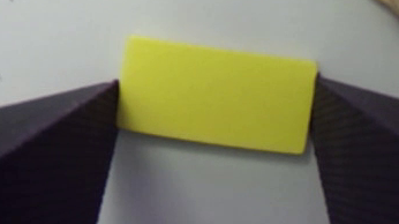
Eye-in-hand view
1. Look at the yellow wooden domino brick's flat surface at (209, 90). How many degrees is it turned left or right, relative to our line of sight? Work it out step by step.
Normal (right, down, forward): x=-0.09, y=0.11, z=-0.99
Result: left by 4 degrees
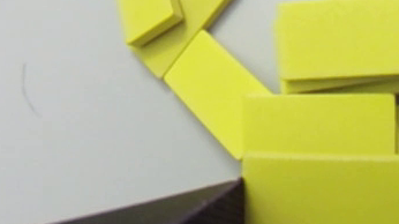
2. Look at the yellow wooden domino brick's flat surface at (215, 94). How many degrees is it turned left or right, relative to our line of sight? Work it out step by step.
Normal (right, down, forward): x=-0.46, y=0.02, z=-0.89
Result: left by 26 degrees
